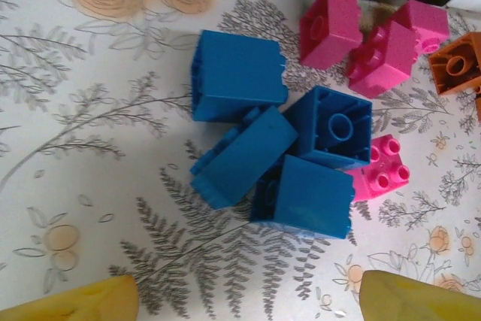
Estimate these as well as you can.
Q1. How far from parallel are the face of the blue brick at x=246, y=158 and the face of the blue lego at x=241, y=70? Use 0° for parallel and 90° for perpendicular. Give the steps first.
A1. Normal (right, down, forward): [0.29, -0.20, -0.94]
Other normal: [0.30, -0.23, -0.93]
Result: 2°

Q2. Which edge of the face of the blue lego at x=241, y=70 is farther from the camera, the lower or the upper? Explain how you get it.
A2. Normal (right, down, forward): [0.30, -0.23, -0.93]
Result: Upper

